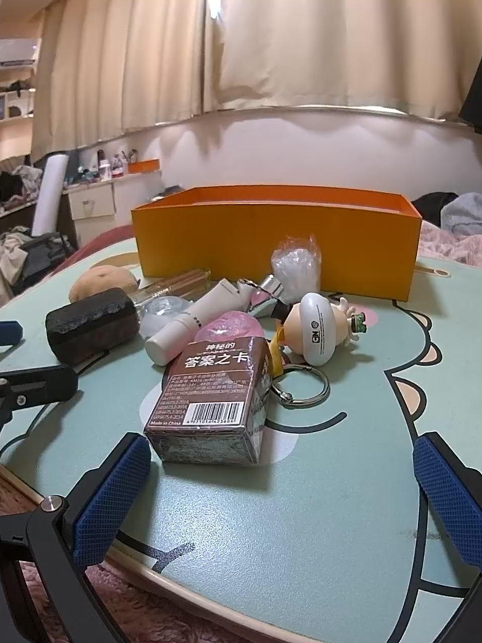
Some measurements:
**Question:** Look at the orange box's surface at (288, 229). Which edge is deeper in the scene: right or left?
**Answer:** The left edge.

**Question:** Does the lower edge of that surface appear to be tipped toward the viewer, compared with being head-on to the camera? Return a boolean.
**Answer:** False

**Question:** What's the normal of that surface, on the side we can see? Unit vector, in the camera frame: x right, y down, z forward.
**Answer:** [-0.35, 0.56, -0.75]

